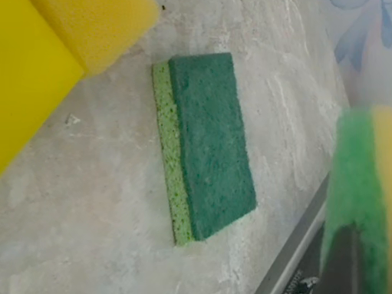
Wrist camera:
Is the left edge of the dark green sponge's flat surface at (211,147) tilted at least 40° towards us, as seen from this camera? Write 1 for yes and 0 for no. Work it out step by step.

Normal (right, down, forward): x=0.76, y=-0.13, z=-0.64
Result: 1

